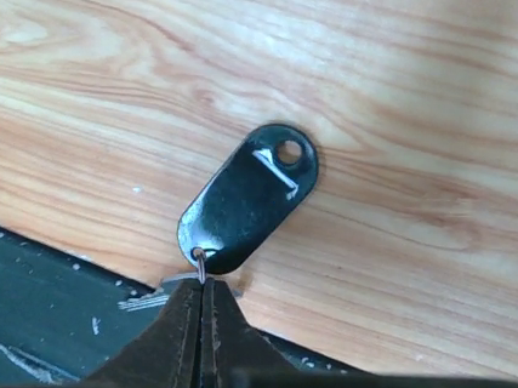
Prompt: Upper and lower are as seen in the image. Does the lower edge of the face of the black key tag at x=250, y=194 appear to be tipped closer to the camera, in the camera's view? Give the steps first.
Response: Normal (right, down, forward): x=-0.35, y=0.38, z=-0.86
Result: no

